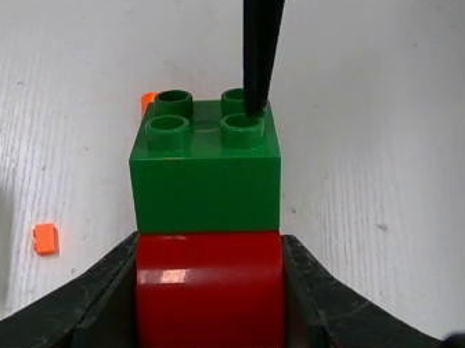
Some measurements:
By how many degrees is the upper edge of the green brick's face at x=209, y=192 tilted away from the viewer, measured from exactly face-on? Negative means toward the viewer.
-30
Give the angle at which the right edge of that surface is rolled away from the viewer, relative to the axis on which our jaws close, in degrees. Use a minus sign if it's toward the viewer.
0
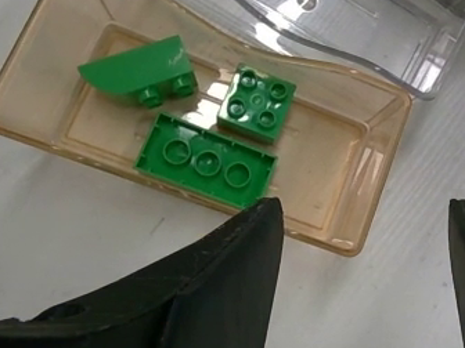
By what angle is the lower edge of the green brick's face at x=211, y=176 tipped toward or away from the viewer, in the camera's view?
toward by 6 degrees
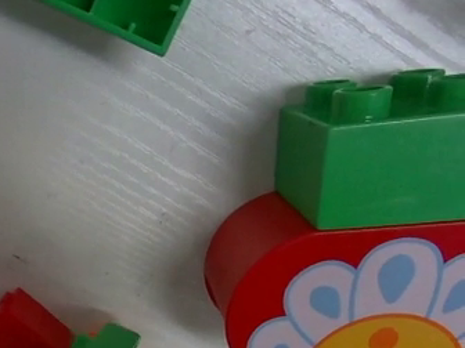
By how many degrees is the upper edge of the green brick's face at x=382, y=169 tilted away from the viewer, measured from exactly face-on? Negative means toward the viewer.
-13
